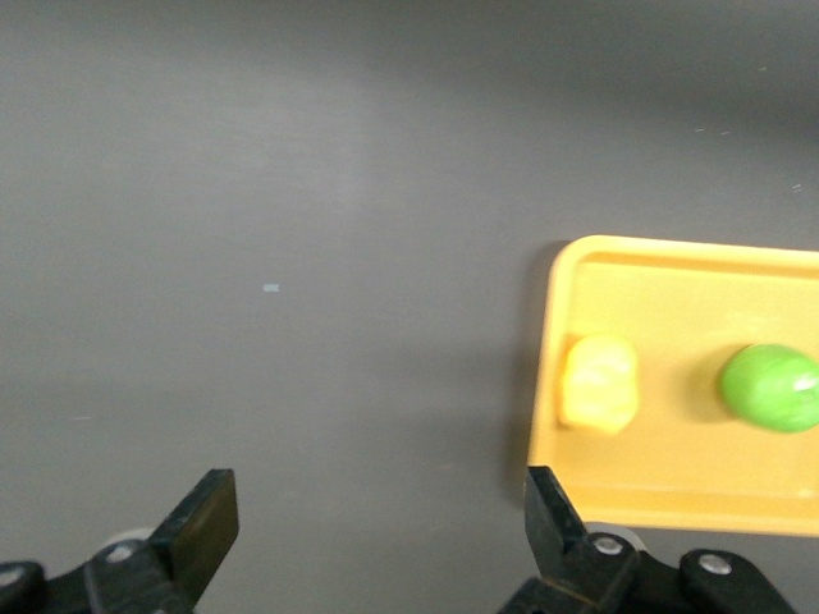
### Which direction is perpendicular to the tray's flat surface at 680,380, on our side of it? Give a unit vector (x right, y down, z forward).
[0.02, 0.14, -0.99]

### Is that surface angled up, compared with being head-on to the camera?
Nope.

